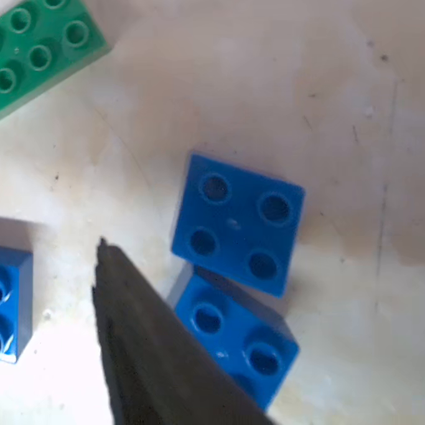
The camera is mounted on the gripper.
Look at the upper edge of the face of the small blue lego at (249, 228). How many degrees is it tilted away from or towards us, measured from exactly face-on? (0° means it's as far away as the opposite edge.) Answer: 8 degrees towards
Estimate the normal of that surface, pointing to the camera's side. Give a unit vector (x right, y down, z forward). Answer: x=-0.05, y=0.11, z=-0.99
